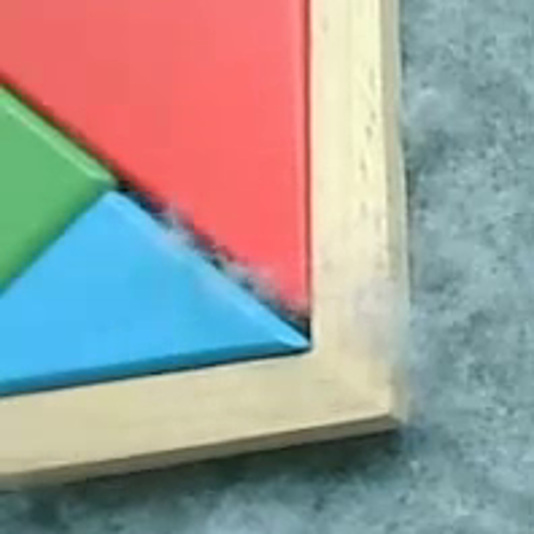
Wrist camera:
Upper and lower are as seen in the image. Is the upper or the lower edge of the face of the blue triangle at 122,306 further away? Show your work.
Normal (right, down, forward): [-0.37, -0.31, -0.88]
Result: upper
